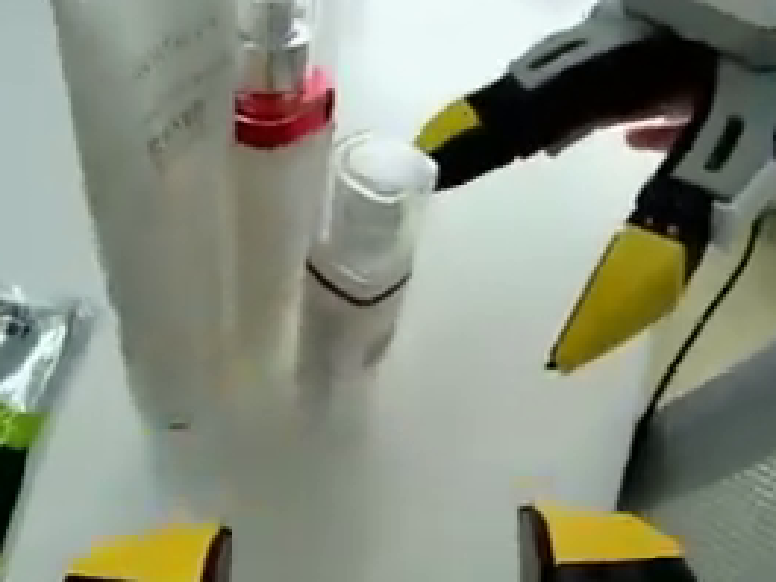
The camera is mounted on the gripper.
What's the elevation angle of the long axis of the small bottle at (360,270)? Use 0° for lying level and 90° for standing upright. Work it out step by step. Ends: lower (323,401); upper (396,139)
Axis, upper to lower (right, down, forward): x=-0.24, y=0.76, z=0.60
Up: x=0.18, y=-0.68, z=-0.71
Result: 82°
